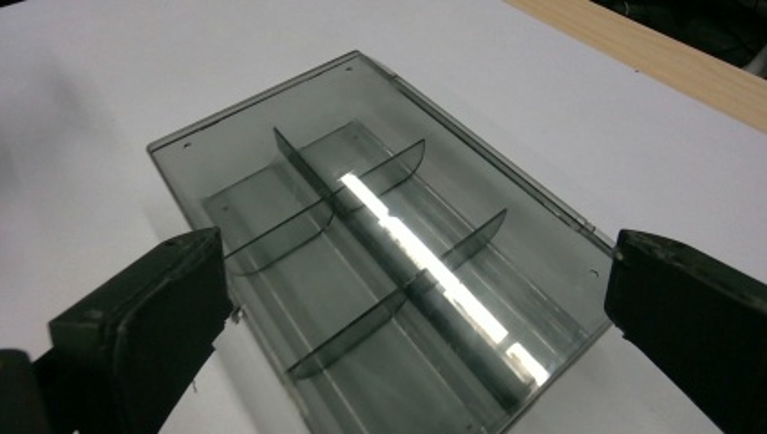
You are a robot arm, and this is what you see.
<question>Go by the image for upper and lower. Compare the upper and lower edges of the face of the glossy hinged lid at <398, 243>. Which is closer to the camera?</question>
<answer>The lower edge.</answer>
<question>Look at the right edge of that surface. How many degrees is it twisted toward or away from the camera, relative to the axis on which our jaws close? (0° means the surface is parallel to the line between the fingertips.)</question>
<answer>Toward the camera by 1 deg.</answer>
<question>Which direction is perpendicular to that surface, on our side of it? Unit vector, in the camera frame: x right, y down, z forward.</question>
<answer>[-0.01, -0.57, -0.82]</answer>
